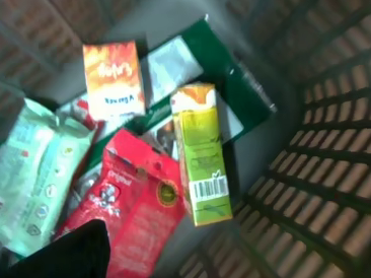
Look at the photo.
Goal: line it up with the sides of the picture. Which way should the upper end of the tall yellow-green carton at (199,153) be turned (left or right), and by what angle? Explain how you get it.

Ends: upper (188,84); lower (210,224)
Result: Turn it 9 degrees right.

